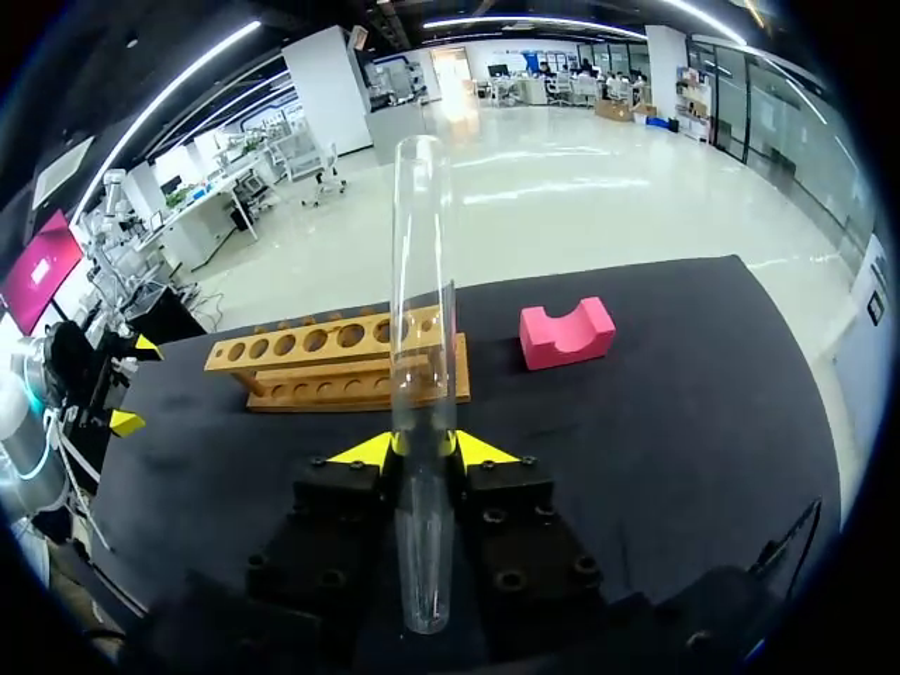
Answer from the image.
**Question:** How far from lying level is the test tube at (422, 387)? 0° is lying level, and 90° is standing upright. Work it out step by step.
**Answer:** Ends: upper (422, 135); lower (428, 633)
Axis, lower to upper (right, down, forward): (-0.01, -1.00, 0.06)
Up: (-0.15, -0.62, -0.77)
Result: 35 deg

